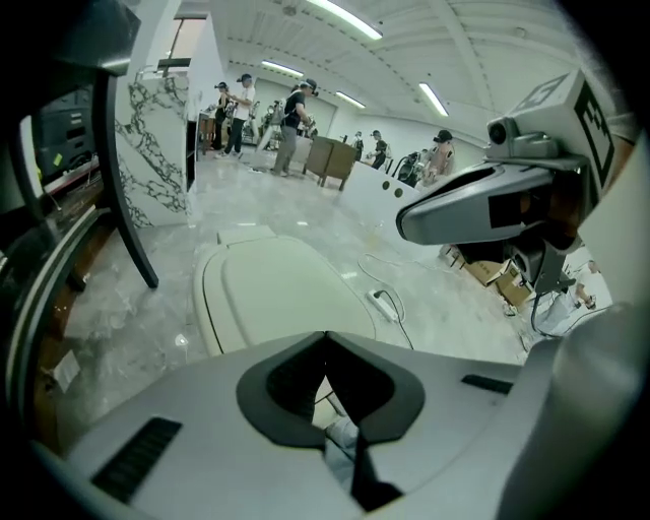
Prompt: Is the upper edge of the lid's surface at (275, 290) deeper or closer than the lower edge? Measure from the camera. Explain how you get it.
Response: Normal (right, down, forward): [0.32, -0.72, -0.62]
Result: Deeper

